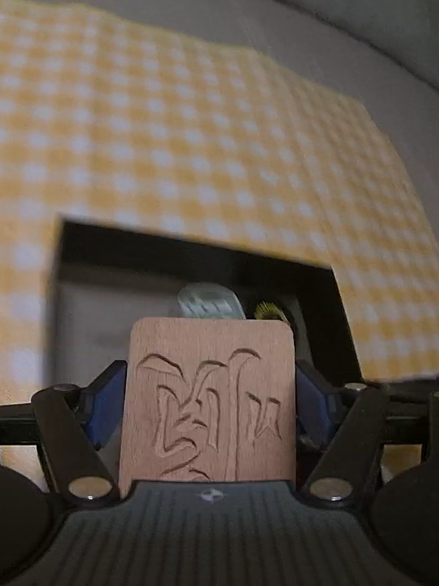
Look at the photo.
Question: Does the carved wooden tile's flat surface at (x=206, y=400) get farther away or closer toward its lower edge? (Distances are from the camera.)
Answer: closer

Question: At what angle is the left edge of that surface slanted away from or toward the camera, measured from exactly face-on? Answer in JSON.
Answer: {"direction": "toward", "degrees": 2}

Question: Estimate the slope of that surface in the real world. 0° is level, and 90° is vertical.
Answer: 23 degrees

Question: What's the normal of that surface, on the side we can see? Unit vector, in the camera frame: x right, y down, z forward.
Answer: (0.06, -0.43, -0.90)

